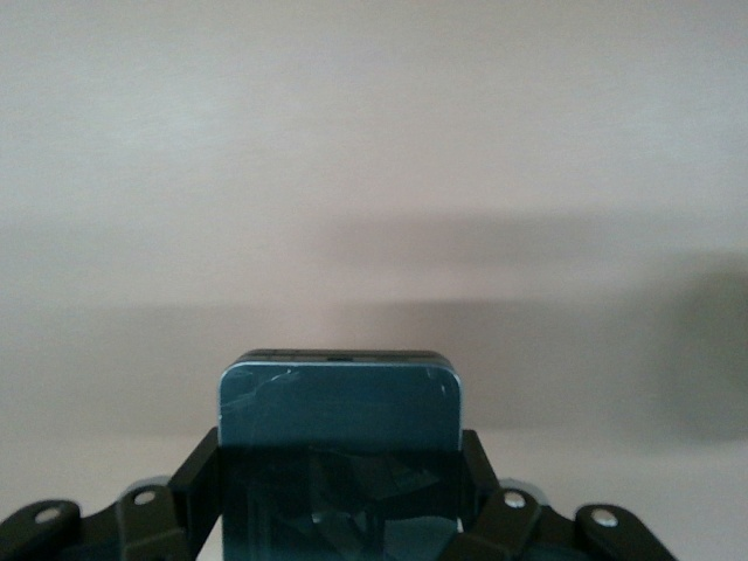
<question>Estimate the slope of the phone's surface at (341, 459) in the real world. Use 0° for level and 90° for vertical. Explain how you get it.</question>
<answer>Normal (right, down, forward): (-0.01, 0.04, -1.00)
Up: (0.02, 0.22, -0.98)
Result: 10°</answer>
